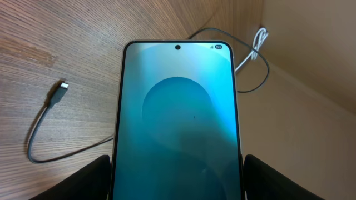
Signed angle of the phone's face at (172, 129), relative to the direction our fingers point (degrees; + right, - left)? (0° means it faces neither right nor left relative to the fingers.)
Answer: 2
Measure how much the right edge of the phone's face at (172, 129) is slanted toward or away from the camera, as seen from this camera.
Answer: 0 degrees
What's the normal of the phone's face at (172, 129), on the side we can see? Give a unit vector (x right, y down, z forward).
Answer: x=0.03, y=-0.18, z=-0.98
